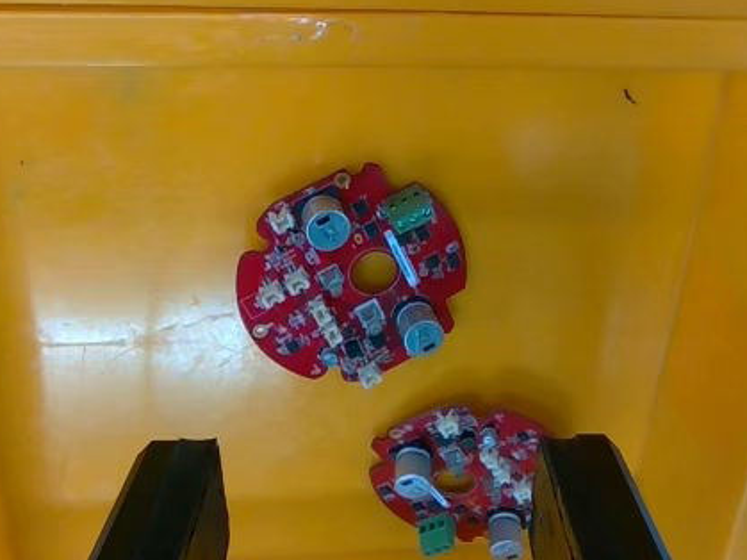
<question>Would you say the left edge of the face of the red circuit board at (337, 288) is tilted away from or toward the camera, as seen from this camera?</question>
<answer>toward</answer>
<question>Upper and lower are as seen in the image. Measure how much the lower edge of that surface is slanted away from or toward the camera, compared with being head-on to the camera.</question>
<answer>30 degrees away</answer>
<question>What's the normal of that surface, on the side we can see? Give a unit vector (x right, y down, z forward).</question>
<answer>x=0.22, y=0.49, z=-0.85</answer>
